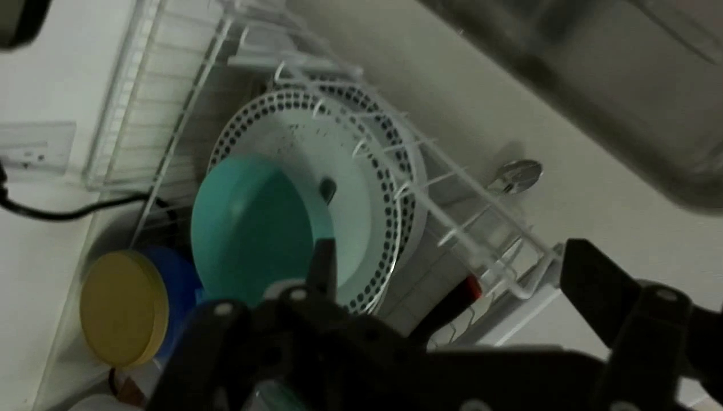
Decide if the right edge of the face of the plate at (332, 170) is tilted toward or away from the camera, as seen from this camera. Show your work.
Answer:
Normal (right, down, forward): (-0.48, 0.18, -0.86)
Result: toward
